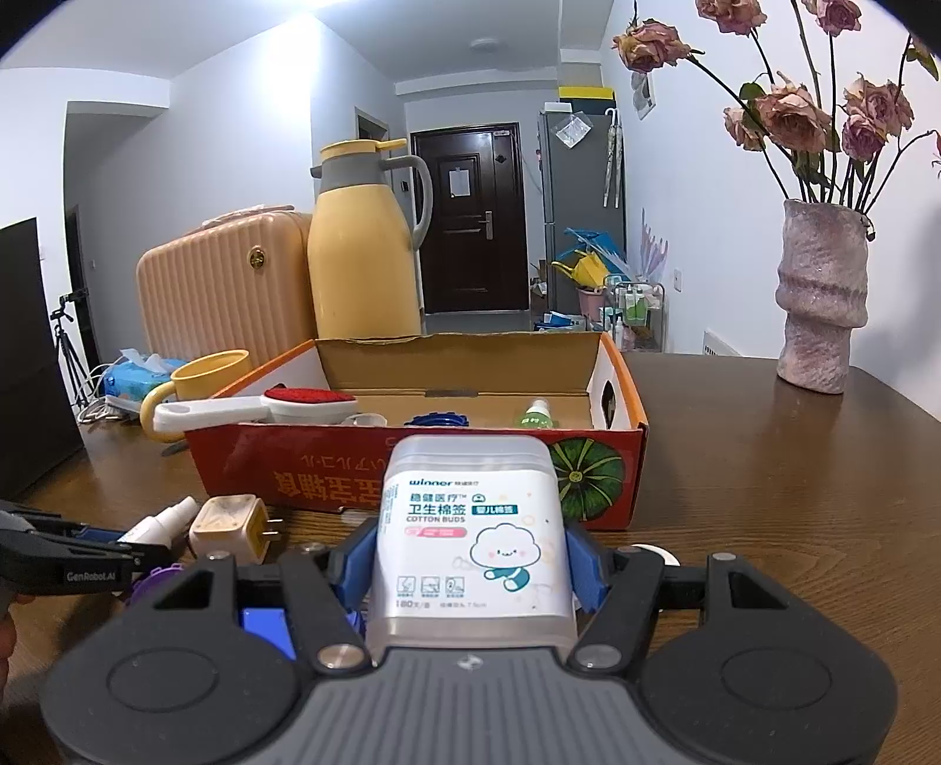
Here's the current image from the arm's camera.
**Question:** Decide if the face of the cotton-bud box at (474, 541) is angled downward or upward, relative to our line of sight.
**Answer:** up

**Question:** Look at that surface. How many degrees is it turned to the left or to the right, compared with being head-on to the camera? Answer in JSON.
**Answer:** {"direction": "right", "degrees": 2}

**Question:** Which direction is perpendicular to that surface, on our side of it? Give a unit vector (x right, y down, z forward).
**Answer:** (0.02, -0.81, -0.59)

